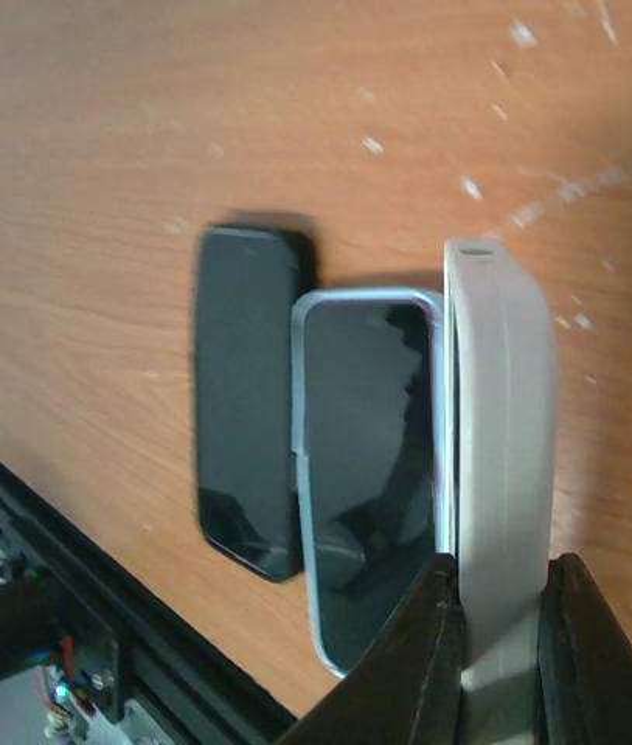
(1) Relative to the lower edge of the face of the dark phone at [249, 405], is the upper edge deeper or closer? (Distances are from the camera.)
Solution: Closer.
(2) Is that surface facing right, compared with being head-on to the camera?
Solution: No.
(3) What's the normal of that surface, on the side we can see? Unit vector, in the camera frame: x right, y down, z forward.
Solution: [-0.78, 0.11, -0.61]
